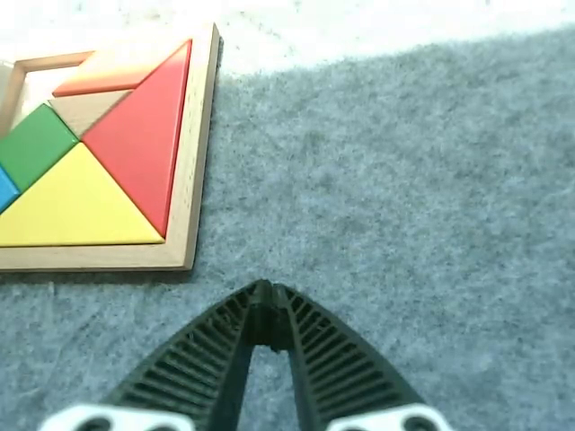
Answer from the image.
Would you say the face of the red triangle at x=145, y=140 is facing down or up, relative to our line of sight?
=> Up.
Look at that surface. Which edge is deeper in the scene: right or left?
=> The left edge.
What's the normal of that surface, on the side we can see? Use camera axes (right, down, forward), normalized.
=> (-0.22, -0.30, -0.93)
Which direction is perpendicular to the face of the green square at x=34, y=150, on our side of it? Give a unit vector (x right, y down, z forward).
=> (-0.22, -0.30, -0.93)
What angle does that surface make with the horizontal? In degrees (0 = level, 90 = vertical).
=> 0 degrees.
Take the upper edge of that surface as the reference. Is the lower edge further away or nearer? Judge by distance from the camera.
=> Nearer.
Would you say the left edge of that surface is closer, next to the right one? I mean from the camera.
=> No.
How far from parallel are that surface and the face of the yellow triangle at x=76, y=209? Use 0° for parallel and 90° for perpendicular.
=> 1 degree.
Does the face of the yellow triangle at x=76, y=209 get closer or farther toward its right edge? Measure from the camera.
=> Closer.
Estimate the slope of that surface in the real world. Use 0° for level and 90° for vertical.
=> 1 degree.
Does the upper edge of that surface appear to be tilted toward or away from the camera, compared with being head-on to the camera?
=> Away from the camera.
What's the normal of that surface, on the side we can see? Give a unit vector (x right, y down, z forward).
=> (-0.22, -0.30, -0.93)
